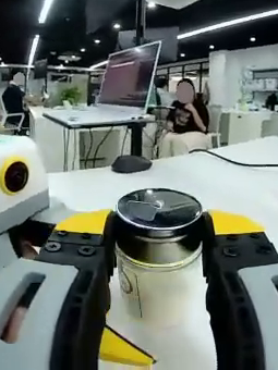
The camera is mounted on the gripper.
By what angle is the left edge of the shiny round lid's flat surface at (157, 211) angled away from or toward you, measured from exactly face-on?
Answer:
4 deg toward
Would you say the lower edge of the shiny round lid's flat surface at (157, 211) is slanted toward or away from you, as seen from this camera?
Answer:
Toward
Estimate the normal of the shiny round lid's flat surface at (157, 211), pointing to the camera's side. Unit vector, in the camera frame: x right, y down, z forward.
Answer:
(0.01, -0.89, -0.45)
